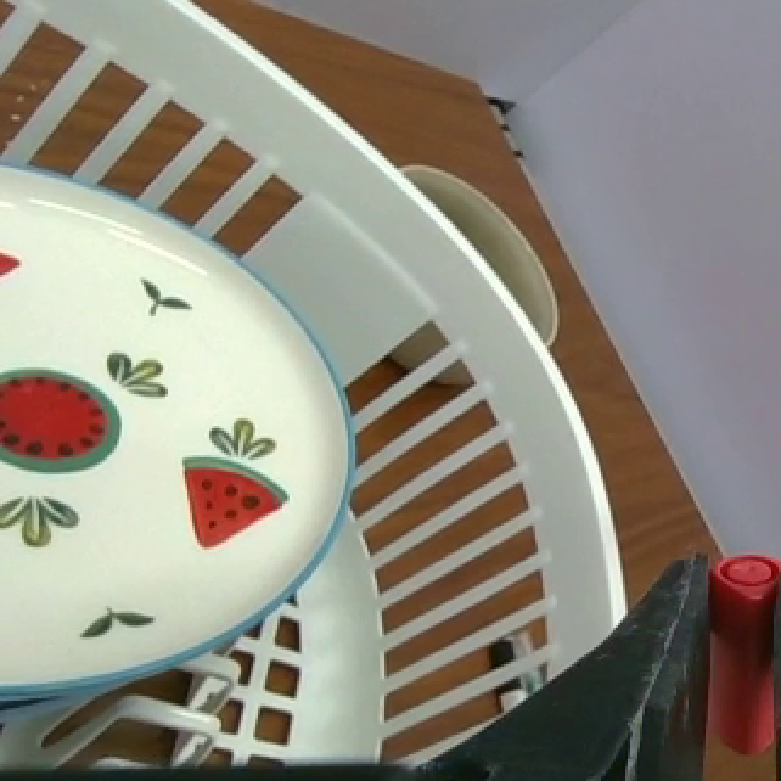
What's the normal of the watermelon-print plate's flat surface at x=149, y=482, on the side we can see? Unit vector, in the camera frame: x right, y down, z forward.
x=0.37, y=-0.59, z=-0.72

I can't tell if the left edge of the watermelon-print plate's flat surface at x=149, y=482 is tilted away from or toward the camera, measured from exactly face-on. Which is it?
toward

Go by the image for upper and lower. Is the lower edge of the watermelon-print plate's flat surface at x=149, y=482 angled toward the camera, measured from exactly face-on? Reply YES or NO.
YES

